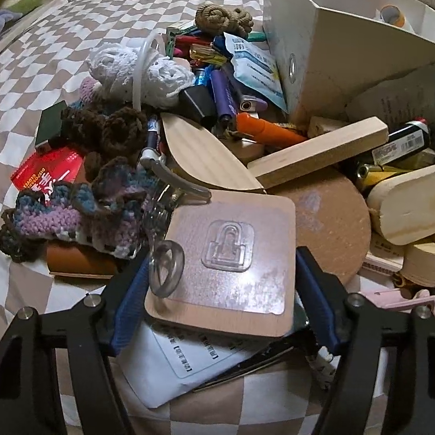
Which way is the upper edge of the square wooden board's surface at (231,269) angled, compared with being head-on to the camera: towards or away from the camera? away
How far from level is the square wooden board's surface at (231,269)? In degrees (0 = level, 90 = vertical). 12 deg
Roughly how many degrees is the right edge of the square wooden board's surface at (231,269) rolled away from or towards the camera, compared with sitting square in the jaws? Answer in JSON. {"direction": "towards", "degrees": 2}
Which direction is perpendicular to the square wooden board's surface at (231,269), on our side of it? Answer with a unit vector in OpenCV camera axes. (-0.04, -0.58, -0.82)
